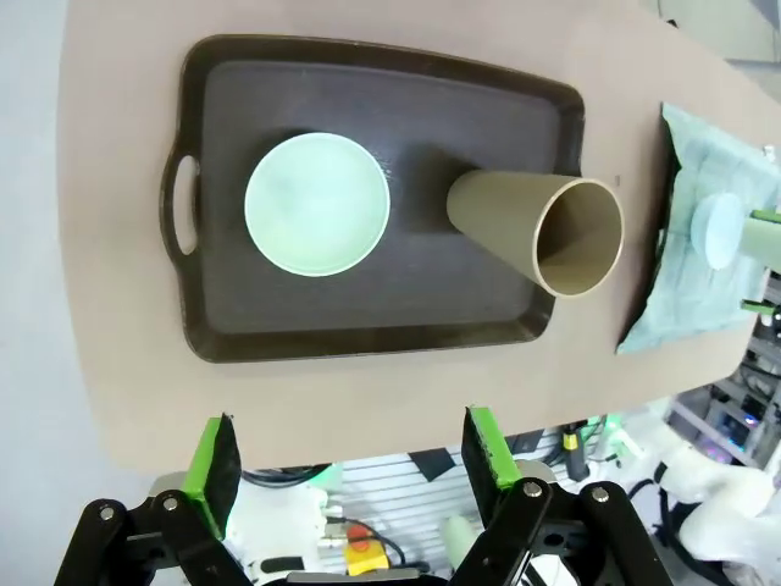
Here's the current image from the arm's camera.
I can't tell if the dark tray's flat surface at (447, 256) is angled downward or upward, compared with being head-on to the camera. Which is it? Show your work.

Normal (right, down, forward): [0.30, 0.34, -0.89]
Result: downward

